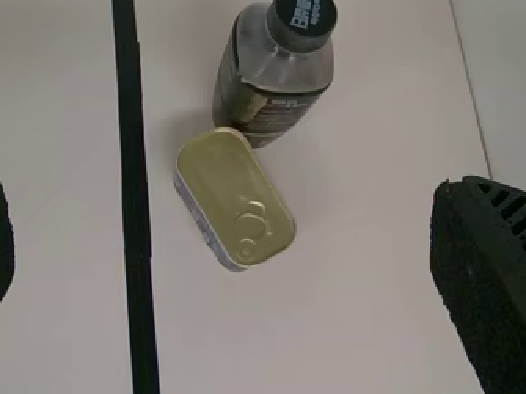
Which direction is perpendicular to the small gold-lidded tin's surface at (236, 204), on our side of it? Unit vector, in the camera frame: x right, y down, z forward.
x=0.20, y=-0.22, z=-0.95
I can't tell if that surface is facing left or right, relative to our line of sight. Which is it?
right
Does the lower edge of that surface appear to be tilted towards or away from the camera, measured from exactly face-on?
towards
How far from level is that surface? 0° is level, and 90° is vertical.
3°
